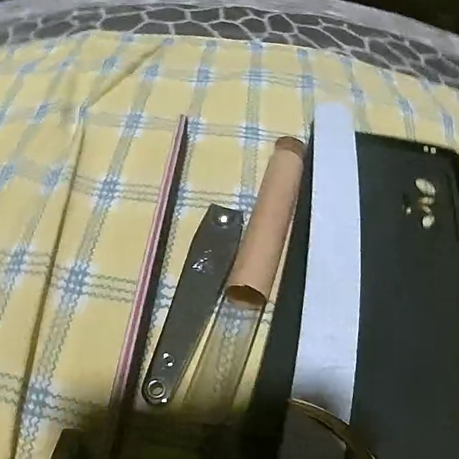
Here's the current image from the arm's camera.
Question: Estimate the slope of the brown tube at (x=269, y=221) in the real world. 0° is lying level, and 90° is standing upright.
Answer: 2 degrees

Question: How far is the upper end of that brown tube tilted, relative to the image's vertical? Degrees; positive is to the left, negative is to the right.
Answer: -17

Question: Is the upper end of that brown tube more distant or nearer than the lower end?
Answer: more distant

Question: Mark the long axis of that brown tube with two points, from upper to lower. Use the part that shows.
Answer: (x=294, y=137) and (x=241, y=304)

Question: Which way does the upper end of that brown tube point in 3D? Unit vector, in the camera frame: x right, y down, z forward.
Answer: [0.29, -0.75, 0.59]

